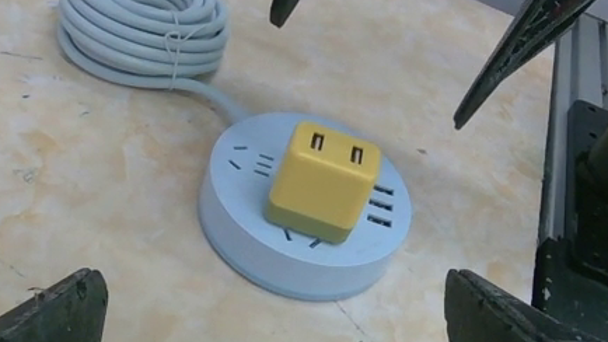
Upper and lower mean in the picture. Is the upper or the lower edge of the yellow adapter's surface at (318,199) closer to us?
Upper.
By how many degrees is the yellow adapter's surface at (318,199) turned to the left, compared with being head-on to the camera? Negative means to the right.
11
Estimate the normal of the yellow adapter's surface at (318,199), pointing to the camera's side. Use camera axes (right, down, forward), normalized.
(-0.16, 0.62, -0.77)
